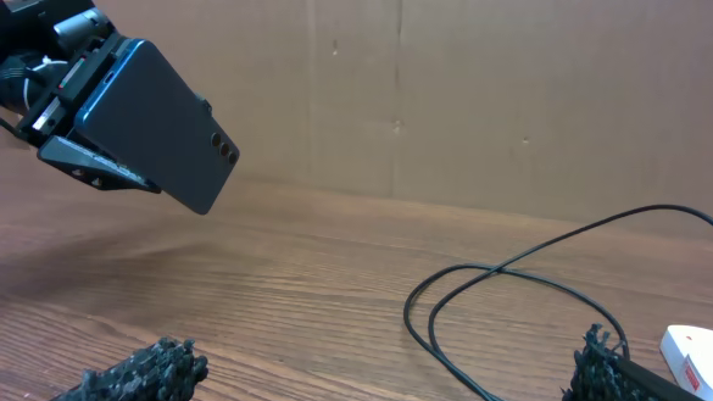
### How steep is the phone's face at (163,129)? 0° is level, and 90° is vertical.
81 degrees

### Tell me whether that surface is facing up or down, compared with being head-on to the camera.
down

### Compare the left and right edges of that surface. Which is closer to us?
left

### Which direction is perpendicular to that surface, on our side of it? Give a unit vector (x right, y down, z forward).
x=0.92, y=0.28, z=-0.27

